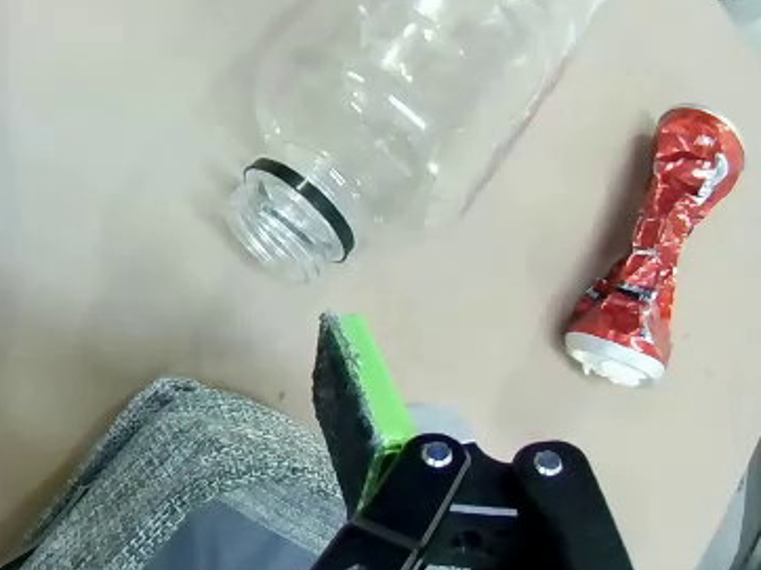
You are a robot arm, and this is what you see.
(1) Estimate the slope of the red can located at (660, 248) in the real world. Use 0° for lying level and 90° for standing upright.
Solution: 1°
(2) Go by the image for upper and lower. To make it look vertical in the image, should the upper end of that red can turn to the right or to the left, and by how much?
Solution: turn it left by 23°
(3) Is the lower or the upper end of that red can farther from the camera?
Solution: upper
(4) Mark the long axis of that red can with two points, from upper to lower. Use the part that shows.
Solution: (710, 112) and (598, 379)
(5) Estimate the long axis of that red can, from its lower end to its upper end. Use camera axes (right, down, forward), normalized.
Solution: x=0.53, y=-0.82, z=0.23
